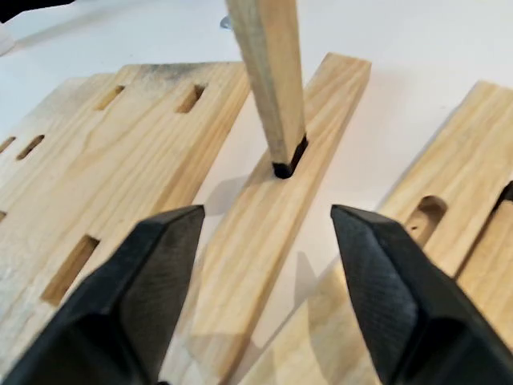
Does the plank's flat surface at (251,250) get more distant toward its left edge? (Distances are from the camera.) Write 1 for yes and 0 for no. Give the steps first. Normal (right, down, forward): (-0.23, -0.54, -0.81)
Result: 1
